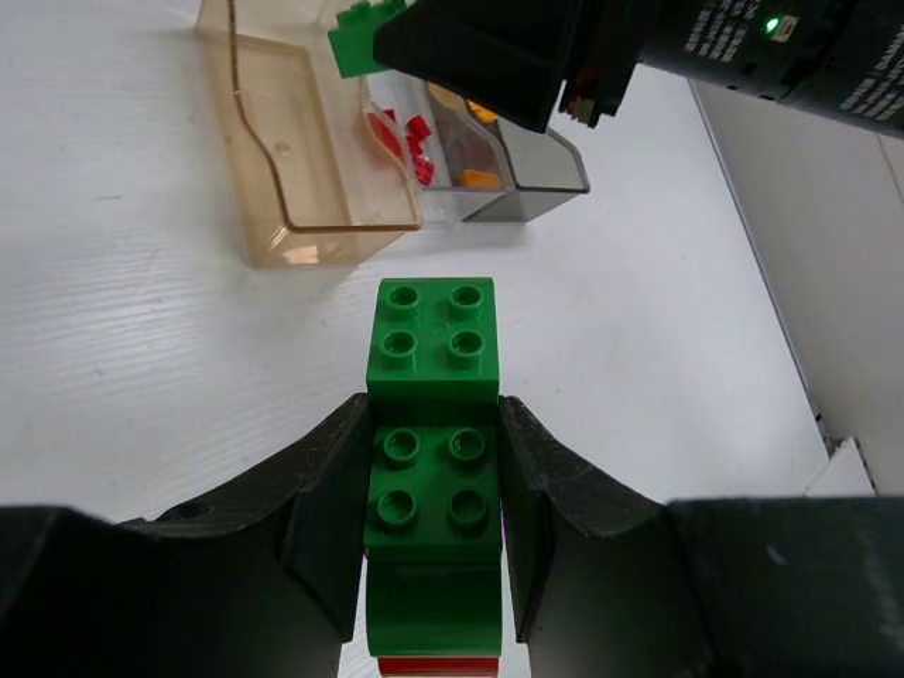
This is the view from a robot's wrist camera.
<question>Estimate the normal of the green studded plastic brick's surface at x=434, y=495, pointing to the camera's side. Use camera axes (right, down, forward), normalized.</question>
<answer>[0.02, -0.65, -0.76]</answer>
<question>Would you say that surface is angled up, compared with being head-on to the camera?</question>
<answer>yes</answer>
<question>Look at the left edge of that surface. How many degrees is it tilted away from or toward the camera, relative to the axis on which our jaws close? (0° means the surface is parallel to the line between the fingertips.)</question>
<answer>2 degrees toward</answer>
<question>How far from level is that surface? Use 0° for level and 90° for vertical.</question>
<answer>41 degrees</answer>
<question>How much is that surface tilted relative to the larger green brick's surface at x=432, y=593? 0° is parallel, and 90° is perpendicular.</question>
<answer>30 degrees</answer>
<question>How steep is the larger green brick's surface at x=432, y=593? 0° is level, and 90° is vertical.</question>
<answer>36 degrees</answer>
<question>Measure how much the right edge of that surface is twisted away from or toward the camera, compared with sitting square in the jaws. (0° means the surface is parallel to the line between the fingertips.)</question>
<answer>1 degree away</answer>
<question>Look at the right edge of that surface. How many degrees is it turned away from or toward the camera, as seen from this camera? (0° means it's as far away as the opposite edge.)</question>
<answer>2 degrees toward</answer>
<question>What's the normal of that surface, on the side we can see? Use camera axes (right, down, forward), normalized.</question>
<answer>[0.00, -0.17, -0.98]</answer>
